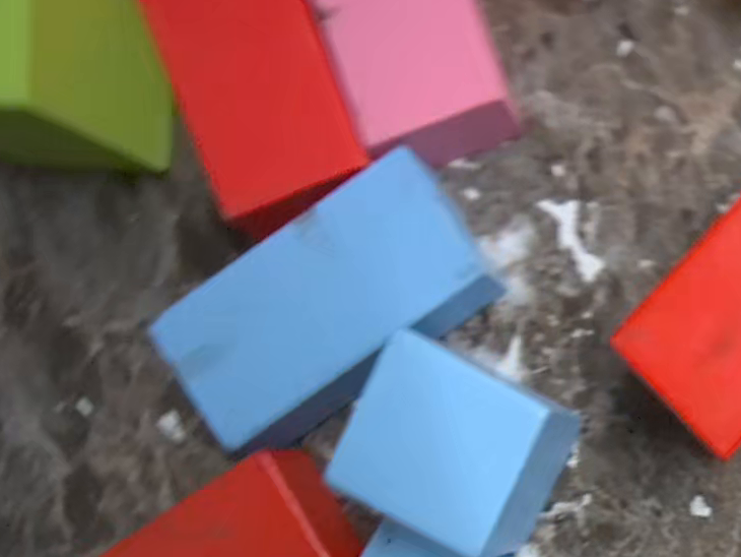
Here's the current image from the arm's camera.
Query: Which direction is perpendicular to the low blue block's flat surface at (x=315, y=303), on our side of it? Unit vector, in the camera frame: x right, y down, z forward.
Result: [-0.46, -0.20, -0.86]
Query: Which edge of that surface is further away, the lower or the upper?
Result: upper
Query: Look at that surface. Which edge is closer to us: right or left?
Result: right
